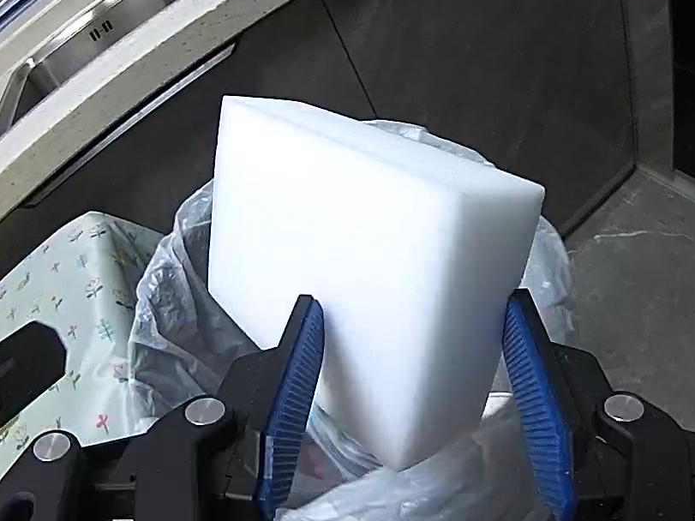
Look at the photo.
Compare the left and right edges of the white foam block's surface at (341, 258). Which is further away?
the left edge
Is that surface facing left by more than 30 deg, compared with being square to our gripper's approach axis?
yes
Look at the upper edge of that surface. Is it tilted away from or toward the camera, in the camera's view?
toward the camera
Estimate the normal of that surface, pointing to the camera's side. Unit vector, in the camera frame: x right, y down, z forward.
[-0.75, 0.12, -0.65]
